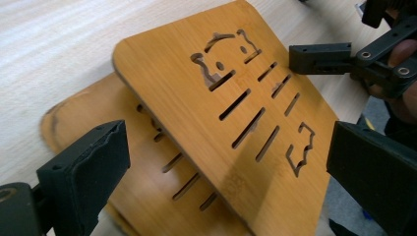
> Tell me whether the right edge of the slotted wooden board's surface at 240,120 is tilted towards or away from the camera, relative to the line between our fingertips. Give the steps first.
Normal (right, down, forward): (0.52, -0.36, -0.77)
Line between the fingertips: (1.00, 0.00, 0.00)
Result: Away from the camera
